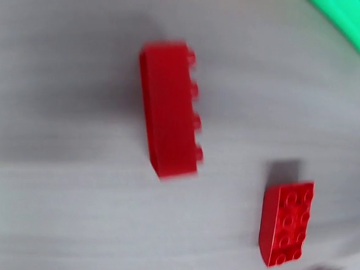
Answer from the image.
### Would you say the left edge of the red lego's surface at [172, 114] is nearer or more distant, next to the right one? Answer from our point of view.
Nearer.

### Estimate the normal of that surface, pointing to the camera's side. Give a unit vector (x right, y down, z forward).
[0.25, 0.15, -0.96]

